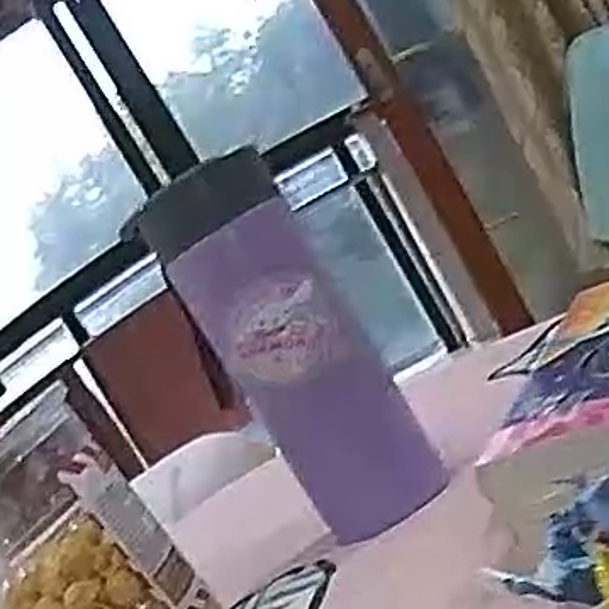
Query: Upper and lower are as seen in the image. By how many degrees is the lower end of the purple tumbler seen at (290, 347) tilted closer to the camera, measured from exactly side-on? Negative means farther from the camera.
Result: -3
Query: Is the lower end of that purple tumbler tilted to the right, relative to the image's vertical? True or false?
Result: true
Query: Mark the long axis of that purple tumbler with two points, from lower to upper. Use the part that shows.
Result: (401, 522) and (182, 176)
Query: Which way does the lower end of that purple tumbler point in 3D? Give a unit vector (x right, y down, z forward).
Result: x=0.52, y=0.85, z=0.02
